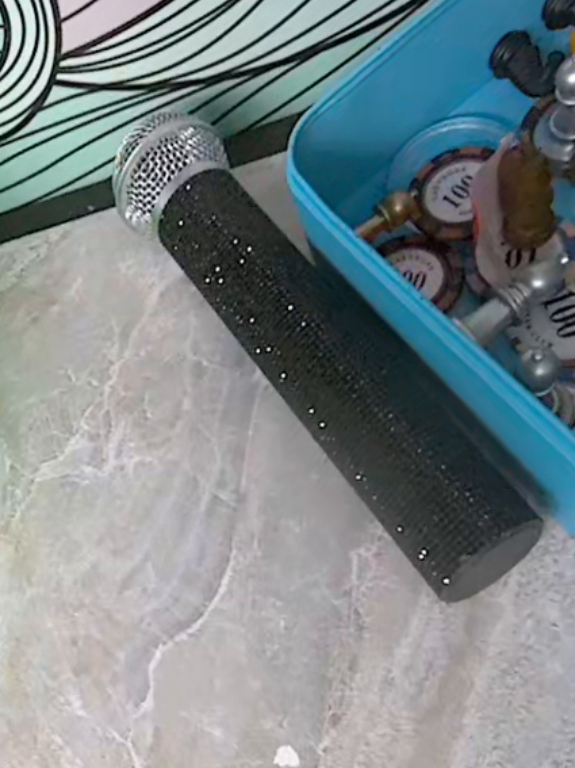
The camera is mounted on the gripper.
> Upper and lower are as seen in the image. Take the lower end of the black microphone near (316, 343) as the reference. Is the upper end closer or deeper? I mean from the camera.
Deeper.
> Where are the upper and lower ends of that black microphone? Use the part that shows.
(128, 132) and (515, 565)
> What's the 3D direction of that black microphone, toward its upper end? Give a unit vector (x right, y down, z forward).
x=-0.59, y=-0.67, z=0.44
